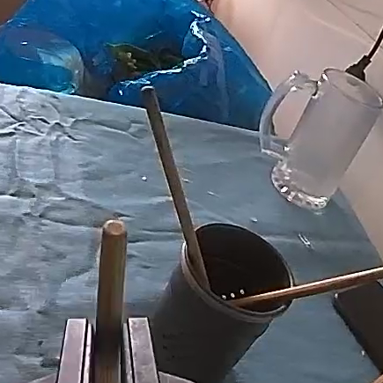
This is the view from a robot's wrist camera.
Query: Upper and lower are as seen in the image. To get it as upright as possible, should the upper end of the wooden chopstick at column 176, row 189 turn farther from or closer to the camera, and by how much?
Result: Turn it 5° farther from the camera.
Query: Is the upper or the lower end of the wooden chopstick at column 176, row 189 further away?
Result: The lower end.
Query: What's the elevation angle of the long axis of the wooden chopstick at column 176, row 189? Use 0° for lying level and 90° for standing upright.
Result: 55°.
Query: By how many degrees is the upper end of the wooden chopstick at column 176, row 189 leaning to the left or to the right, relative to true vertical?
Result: 35° to the left.
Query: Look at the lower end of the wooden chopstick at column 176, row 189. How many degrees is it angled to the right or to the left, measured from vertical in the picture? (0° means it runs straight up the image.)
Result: 16° to the right.
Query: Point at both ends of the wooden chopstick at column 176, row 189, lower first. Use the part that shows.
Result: column 205, row 293 and column 145, row 86
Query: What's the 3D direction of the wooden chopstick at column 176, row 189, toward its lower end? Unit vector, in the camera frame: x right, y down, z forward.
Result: [0.22, 0.82, 0.53]
